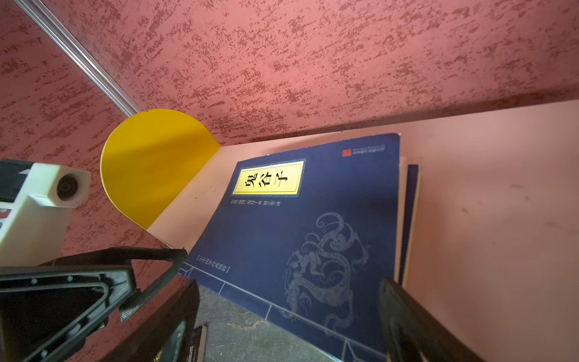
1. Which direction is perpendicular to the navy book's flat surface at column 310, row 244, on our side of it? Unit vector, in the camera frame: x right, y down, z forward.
[-0.54, -0.53, -0.65]
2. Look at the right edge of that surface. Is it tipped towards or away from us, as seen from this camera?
towards us
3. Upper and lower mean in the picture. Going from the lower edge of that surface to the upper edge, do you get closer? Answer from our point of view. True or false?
false
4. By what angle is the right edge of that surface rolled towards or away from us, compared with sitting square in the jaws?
34 degrees towards us
